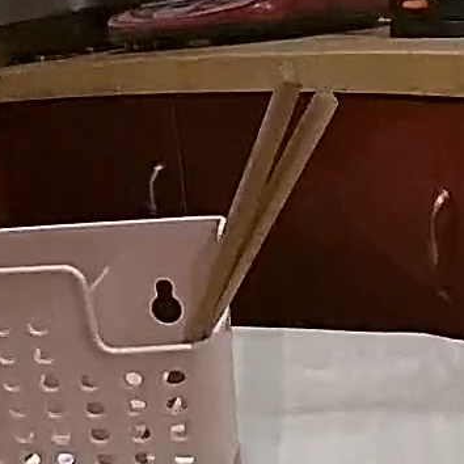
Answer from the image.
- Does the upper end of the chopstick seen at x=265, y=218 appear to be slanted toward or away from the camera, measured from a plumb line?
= toward
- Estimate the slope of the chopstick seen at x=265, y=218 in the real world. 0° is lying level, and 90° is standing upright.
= 54°
